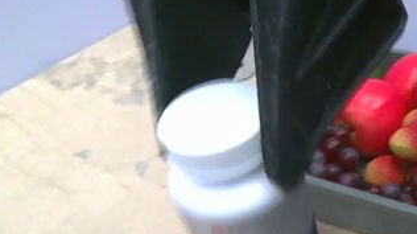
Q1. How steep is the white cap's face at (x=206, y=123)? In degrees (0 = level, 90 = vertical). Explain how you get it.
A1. Normal (right, down, forward): x=-0.27, y=-0.78, z=-0.57
Up: x=-0.15, y=-0.84, z=-0.52
Result: 8°

